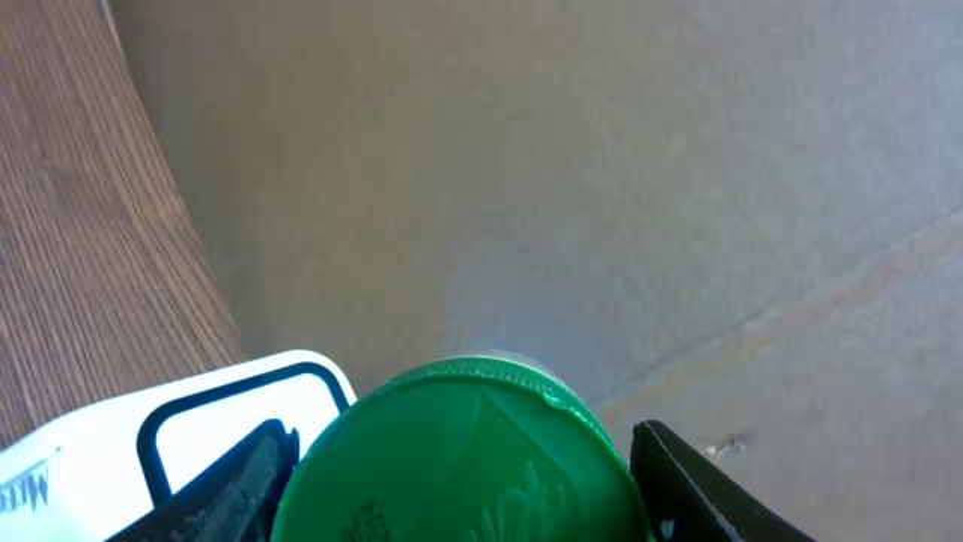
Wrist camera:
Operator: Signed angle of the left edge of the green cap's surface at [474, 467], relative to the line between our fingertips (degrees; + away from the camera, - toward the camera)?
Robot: 0
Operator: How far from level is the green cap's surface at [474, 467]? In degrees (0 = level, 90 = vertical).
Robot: 67°
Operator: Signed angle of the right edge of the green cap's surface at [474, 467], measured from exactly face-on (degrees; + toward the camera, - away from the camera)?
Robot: 0
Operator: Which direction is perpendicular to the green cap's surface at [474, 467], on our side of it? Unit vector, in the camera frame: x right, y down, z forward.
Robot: (0.01, -0.14, -0.99)
